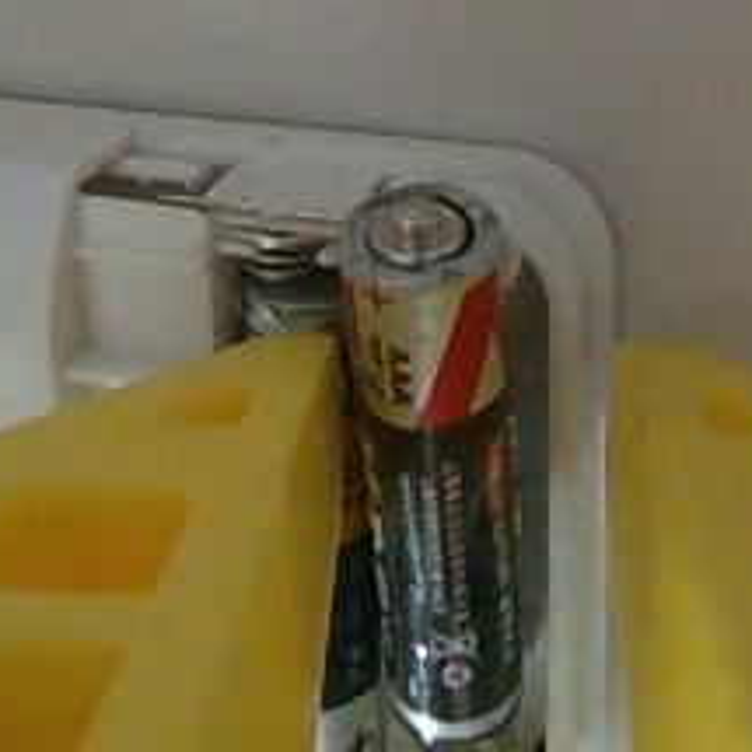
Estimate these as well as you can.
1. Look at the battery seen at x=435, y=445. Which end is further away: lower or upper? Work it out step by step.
Ends: upper x=409, y=185; lower x=465, y=741
Axis, lower to upper (right, down, forward): (-0.10, -0.80, -0.60)
Result: lower
